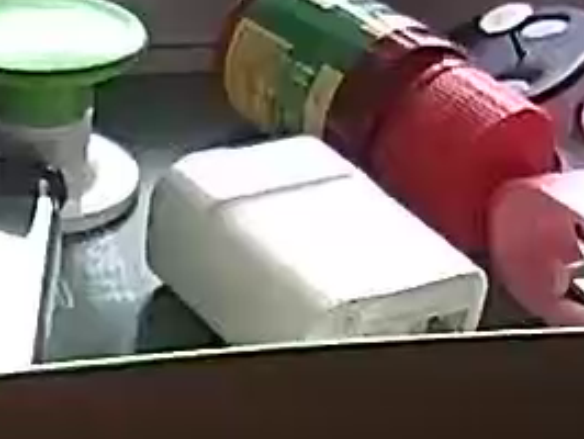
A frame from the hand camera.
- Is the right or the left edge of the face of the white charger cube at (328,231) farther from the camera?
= Right
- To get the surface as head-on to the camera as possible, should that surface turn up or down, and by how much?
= Turn it down by 58°
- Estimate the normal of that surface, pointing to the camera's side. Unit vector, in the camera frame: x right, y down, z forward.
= x=0.18, y=-0.84, z=-0.52
